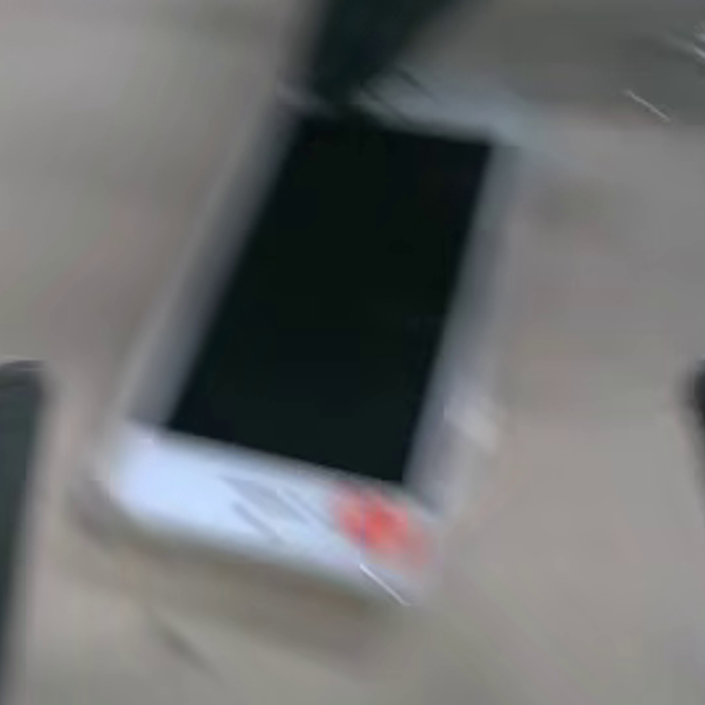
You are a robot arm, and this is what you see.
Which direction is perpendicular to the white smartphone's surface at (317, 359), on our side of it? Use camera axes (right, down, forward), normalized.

[0.02, -0.63, -0.78]

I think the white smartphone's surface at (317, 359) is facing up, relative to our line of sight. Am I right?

Yes

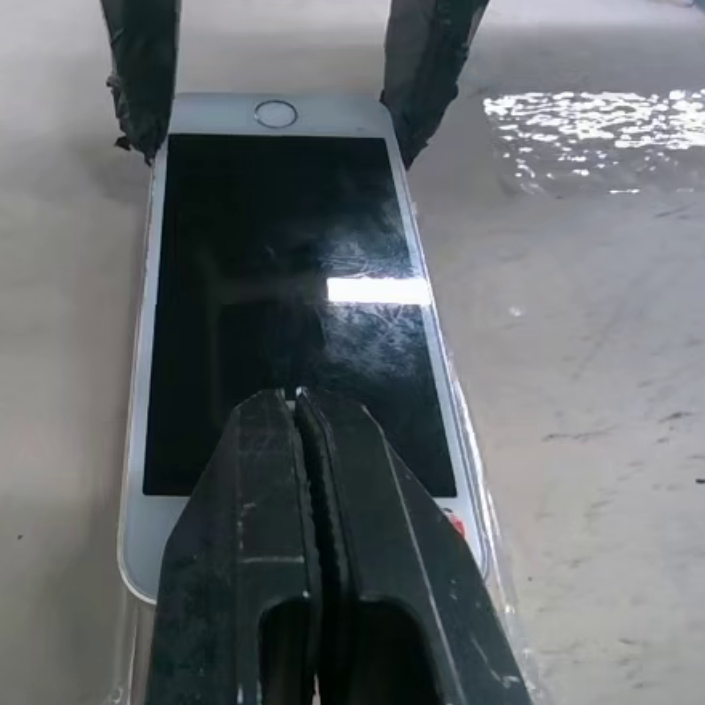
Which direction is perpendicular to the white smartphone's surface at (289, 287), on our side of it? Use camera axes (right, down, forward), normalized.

[0.18, -0.55, -0.82]

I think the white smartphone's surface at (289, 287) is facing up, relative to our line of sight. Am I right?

Yes

